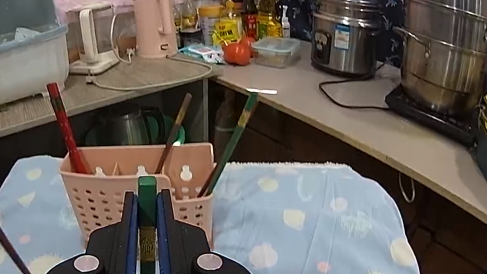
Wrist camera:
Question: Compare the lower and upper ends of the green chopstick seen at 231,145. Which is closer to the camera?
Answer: Upper

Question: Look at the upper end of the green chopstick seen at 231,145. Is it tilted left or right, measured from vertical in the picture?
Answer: Right

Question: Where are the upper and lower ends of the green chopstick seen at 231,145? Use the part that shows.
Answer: 256,92 and 203,197

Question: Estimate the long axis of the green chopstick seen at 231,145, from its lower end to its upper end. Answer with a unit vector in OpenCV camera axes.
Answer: (0.40, -0.75, -0.53)

